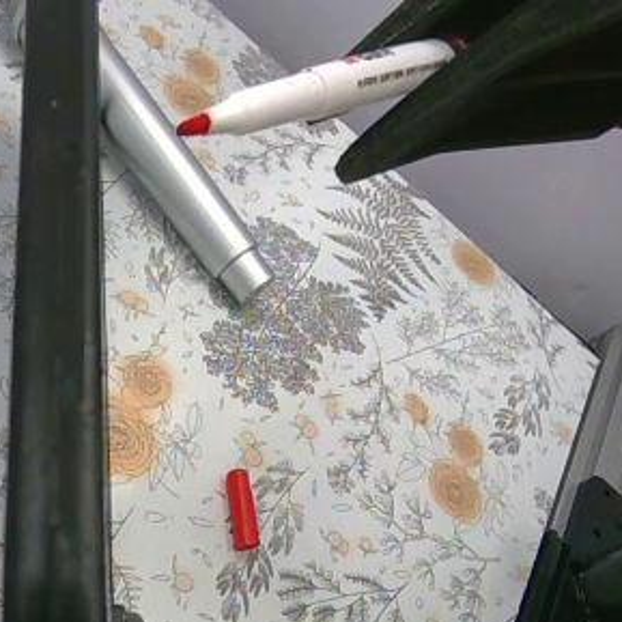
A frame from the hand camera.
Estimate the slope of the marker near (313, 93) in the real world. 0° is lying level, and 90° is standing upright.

10 degrees

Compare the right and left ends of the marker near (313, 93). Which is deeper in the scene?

the right end

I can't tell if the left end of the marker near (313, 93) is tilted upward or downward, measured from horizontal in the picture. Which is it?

downward

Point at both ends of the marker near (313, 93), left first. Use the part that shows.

(177, 130) and (462, 52)

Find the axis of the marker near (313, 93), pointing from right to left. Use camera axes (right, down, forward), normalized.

(-0.69, 0.28, -0.67)

